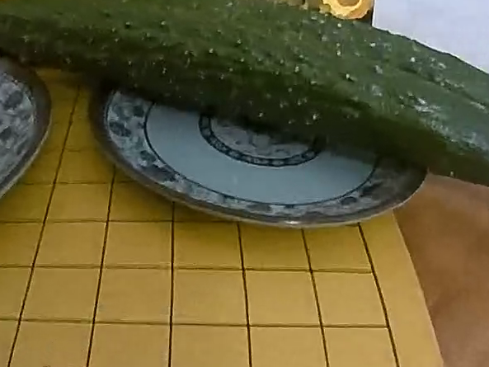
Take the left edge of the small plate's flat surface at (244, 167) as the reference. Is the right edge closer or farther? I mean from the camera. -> Farther
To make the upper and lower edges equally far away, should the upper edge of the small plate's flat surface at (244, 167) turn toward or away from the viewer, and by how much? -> Turn it toward the viewer by 54 degrees
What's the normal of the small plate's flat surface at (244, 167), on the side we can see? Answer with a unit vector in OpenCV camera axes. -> [0.10, -0.79, -0.61]
